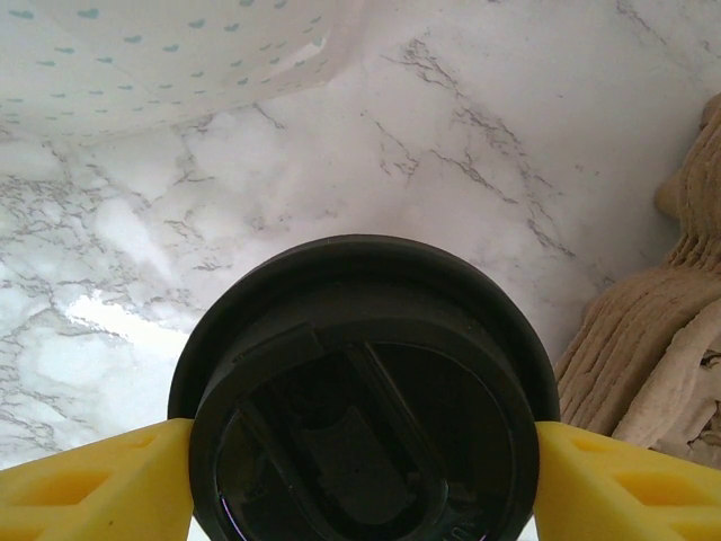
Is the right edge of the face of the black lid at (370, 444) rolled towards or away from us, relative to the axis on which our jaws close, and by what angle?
Away by 3°.
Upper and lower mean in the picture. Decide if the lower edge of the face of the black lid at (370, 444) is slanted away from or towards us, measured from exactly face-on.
Away.
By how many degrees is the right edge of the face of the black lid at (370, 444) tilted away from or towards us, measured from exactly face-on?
Away by 4°.
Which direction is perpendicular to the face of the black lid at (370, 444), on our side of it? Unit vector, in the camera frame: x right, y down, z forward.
(0.05, 0.18, -0.98)
